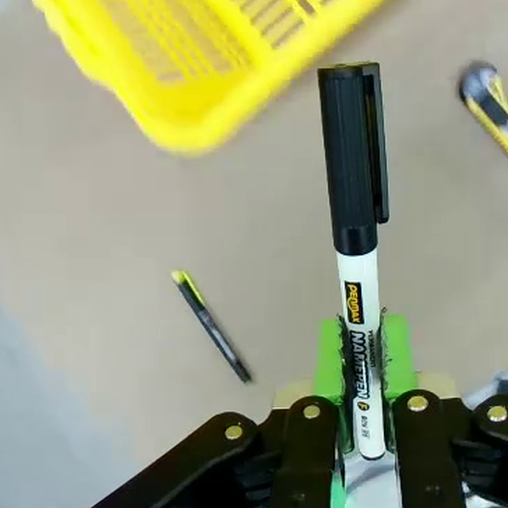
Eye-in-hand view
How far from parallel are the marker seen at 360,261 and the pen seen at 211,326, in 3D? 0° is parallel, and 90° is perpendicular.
26 deg.

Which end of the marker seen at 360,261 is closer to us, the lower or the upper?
Upper.

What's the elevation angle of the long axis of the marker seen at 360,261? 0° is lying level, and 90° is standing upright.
4 deg.

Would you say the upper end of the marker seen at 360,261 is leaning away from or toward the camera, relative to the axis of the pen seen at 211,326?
Toward.

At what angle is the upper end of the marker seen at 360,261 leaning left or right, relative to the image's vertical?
Left by 3 deg.

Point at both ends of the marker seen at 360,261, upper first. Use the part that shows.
349,64 and 368,458

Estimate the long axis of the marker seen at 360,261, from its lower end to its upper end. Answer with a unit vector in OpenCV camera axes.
(-0.12, -0.92, -0.38)

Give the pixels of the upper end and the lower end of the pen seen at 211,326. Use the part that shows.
175,269 and 248,382

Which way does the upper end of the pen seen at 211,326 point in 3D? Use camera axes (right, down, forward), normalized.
(-0.50, -0.85, -0.17)

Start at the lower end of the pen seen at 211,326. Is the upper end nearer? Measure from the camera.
Yes.

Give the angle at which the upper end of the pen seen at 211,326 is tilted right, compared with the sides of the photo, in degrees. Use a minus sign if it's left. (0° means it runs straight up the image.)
-33

